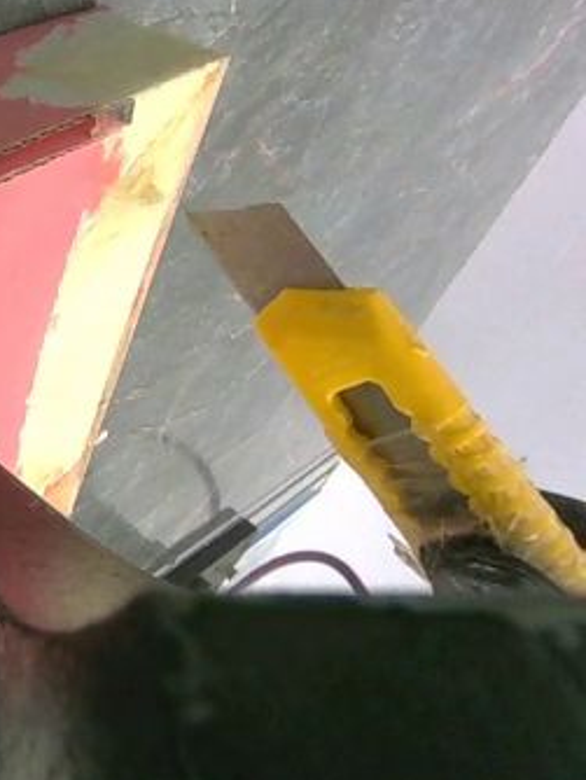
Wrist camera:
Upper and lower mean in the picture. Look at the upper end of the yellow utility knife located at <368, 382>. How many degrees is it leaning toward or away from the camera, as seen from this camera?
6° toward the camera
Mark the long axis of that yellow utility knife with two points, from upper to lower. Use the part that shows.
<212, 198> and <556, 606>
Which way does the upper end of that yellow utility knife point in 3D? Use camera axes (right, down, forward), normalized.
x=-0.59, y=-0.80, z=-0.06
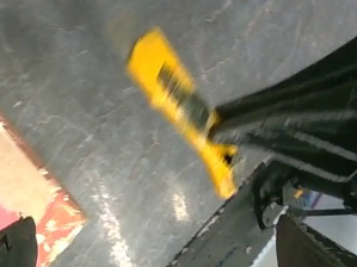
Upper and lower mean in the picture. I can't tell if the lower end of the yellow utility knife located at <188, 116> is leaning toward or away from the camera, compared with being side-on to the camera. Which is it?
away from the camera
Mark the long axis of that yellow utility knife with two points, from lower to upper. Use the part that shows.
<238, 191> and <137, 39>
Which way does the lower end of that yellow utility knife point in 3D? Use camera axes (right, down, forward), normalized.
x=0.39, y=0.53, z=0.75
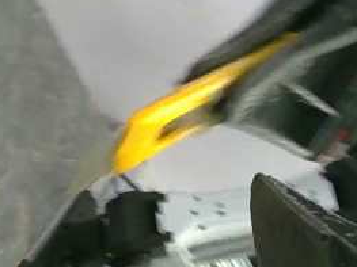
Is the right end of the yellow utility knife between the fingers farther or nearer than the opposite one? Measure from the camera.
farther
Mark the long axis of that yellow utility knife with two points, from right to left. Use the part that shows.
<291, 31> and <73, 192>
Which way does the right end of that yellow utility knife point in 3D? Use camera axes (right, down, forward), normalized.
x=0.64, y=-0.50, z=0.59
